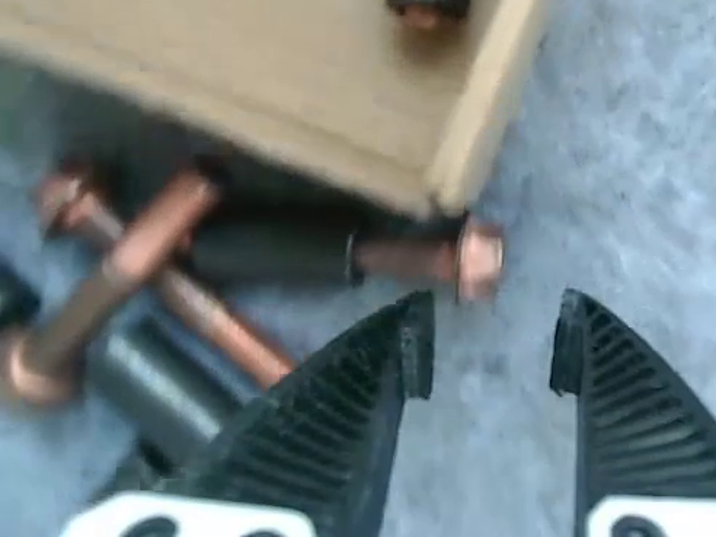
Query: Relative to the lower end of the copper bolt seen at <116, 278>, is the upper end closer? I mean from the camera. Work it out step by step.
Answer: Ends: upper <207, 179>; lower <13, 394>
Axis, lower to upper (right, down, forward): x=0.64, y=-0.62, z=-0.46
Result: Yes.
